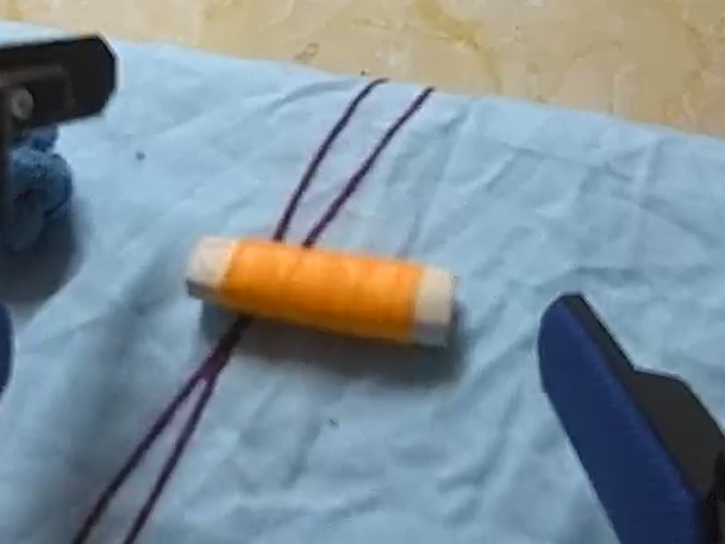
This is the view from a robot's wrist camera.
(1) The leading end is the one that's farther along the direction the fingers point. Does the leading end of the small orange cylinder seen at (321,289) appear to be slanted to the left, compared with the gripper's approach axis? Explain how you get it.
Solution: Ends: left (189,265); right (454,310)
Axis, right to left (right, down, forward): [-0.98, -0.16, 0.15]
Fingers: [-0.12, -0.45, 0.88]
Result: Yes.
